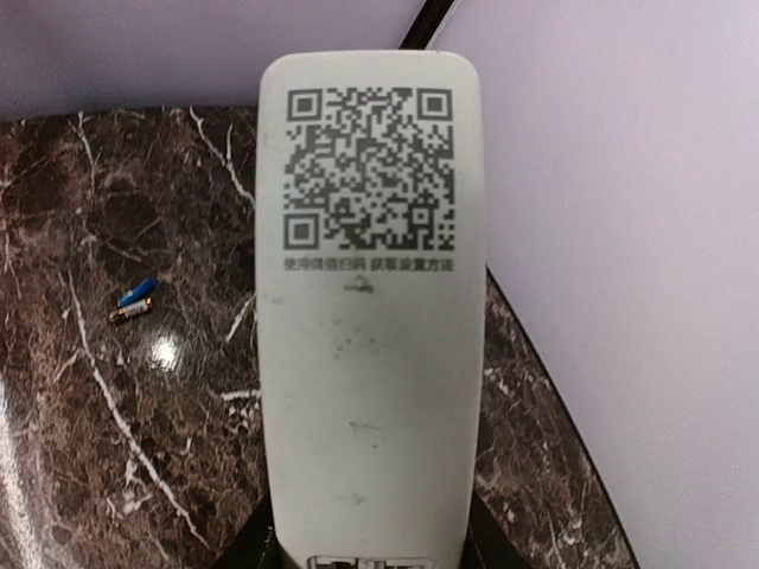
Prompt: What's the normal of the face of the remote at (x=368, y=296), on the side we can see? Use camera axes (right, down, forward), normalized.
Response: [-0.03, 0.11, -0.99]

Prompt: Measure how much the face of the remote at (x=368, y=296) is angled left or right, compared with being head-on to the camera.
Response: left by 3 degrees

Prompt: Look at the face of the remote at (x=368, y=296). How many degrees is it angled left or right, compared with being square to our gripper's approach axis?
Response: left by 3 degrees

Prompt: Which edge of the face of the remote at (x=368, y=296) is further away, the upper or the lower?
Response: lower

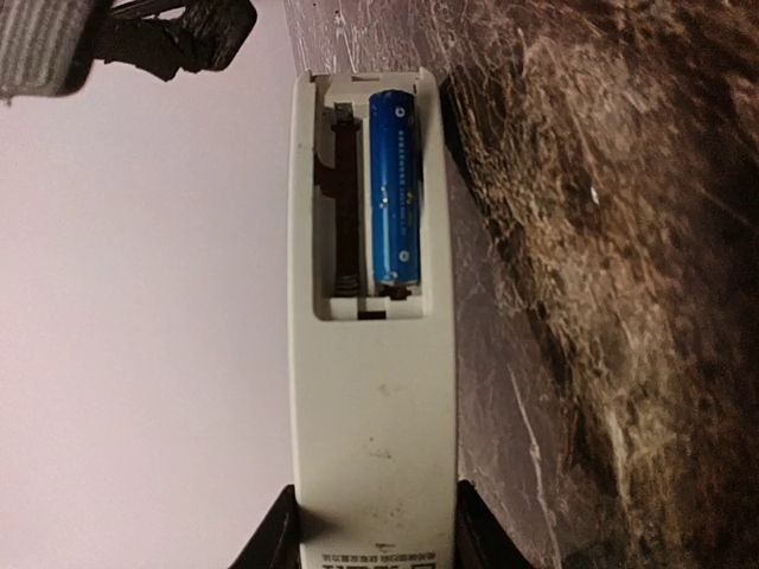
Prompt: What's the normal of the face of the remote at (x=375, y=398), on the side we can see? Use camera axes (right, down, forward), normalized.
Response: [0.04, -0.12, -0.99]

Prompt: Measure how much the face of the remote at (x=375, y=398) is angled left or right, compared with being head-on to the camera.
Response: right by 2 degrees

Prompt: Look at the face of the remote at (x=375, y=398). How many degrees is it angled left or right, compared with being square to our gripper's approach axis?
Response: right by 2 degrees

